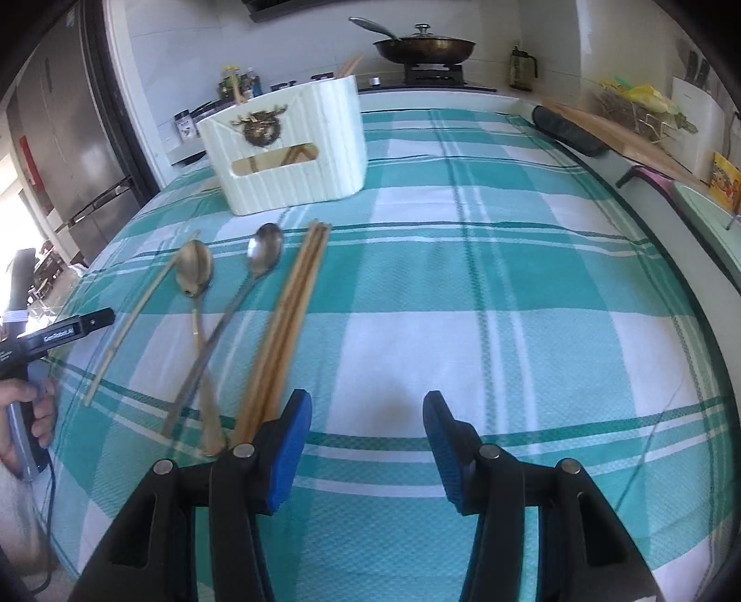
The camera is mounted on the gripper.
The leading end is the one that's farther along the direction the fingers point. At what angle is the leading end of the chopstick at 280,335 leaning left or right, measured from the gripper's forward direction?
right by 9°
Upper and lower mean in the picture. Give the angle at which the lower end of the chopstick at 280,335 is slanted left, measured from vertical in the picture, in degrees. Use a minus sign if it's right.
20
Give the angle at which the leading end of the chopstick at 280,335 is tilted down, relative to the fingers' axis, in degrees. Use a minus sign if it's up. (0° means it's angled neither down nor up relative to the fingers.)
-37
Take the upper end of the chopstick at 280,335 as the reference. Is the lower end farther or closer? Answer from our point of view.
closer
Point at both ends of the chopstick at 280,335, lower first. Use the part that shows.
244,449 and 325,224
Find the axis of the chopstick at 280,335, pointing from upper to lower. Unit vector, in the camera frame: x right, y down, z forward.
[-0.12, 0.74, -0.66]
